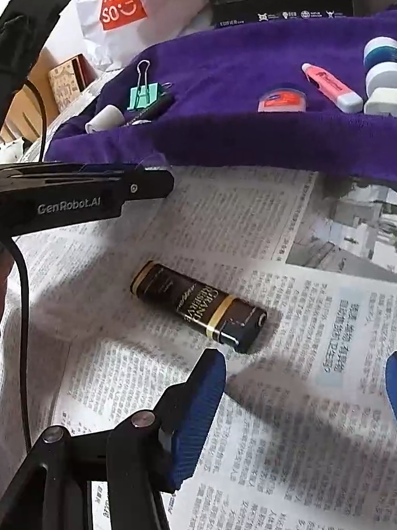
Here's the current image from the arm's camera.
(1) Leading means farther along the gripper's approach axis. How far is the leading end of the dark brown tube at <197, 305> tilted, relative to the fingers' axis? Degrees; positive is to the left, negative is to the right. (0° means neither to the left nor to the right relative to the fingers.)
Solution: 65
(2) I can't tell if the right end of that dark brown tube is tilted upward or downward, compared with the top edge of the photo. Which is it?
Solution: down
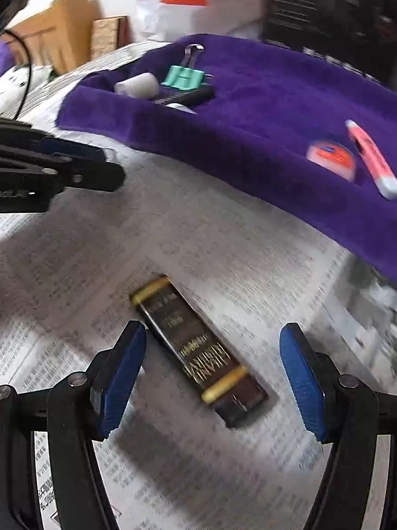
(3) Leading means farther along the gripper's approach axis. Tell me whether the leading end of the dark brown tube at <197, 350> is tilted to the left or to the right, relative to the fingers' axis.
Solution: left
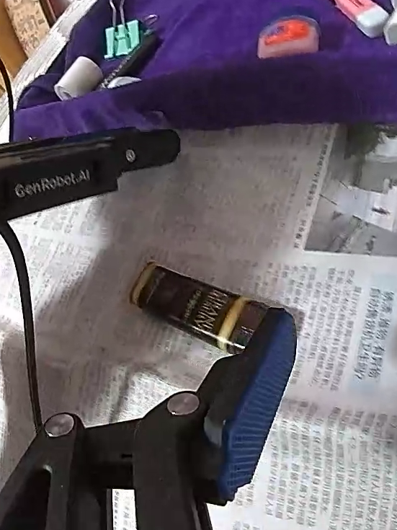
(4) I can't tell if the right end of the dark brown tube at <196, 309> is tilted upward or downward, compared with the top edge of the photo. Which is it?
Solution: down
